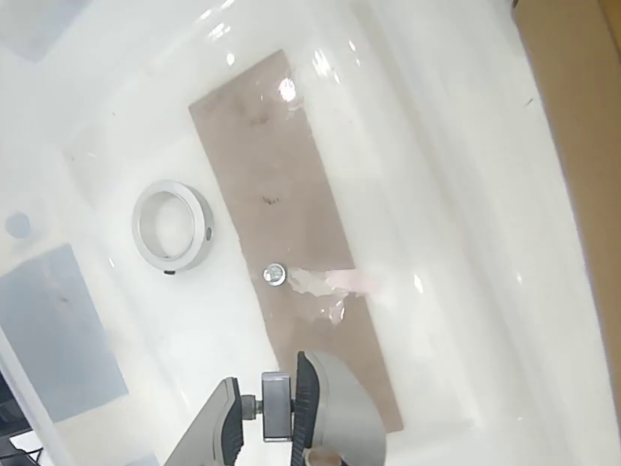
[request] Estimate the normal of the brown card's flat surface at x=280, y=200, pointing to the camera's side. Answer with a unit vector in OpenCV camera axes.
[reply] (-0.12, -0.14, -0.98)
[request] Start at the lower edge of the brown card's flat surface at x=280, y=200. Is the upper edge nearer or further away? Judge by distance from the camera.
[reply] further away
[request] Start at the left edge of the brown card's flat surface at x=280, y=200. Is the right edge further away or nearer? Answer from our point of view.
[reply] nearer
